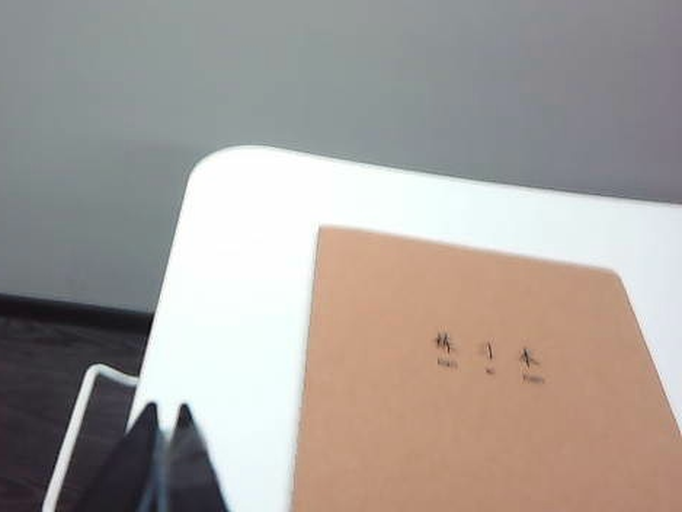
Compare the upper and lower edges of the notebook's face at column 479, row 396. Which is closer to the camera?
Lower.
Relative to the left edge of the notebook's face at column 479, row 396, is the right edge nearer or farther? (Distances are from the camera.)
Farther.
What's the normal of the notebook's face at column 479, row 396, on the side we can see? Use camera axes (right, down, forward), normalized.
[0.16, -0.71, -0.68]
